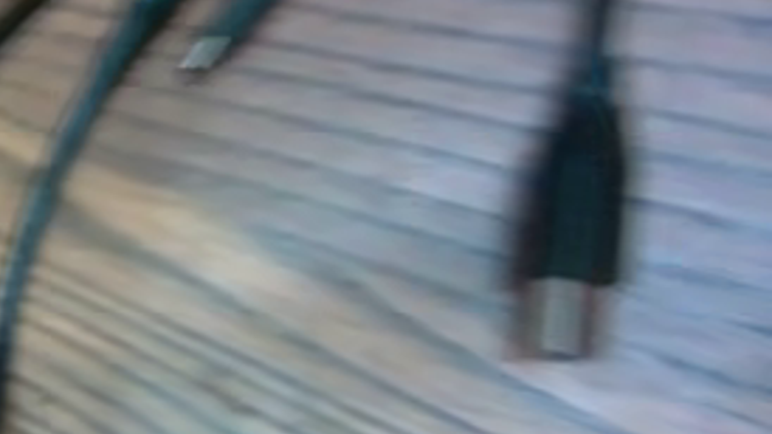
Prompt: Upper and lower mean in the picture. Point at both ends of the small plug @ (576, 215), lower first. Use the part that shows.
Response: (557, 359) and (596, 60)

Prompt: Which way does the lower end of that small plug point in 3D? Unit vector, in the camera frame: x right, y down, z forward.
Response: [-0.04, 0.99, -0.13]

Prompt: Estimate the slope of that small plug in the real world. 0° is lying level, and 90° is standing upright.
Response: 2 degrees

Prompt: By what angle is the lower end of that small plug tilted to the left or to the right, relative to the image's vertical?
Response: 8 degrees to the left

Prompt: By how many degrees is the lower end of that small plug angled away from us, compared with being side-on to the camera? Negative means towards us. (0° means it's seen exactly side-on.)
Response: -7

